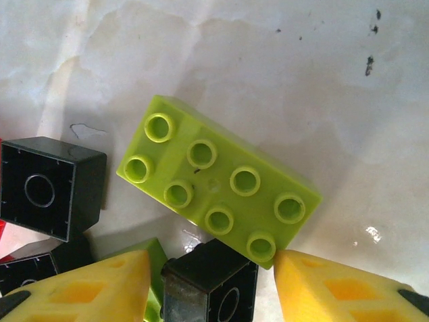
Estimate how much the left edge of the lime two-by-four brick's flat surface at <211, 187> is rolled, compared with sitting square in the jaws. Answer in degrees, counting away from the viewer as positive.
10
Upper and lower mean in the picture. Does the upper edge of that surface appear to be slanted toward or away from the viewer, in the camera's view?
toward
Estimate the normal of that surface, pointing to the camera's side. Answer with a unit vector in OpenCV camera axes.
(-0.16, 0.13, -0.98)
